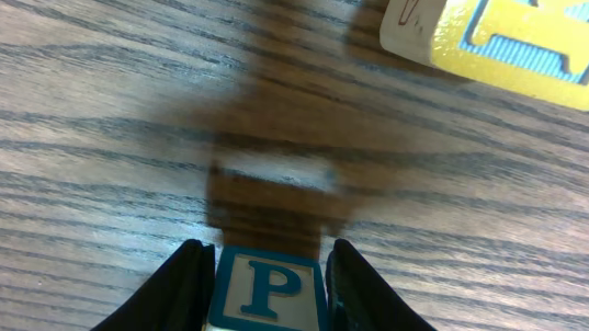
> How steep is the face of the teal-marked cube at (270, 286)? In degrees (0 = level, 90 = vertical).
87 degrees
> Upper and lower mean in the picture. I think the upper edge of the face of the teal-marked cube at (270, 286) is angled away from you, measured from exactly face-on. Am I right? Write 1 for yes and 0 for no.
1
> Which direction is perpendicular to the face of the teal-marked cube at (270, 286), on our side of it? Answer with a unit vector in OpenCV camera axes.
(0.17, -0.92, -0.34)
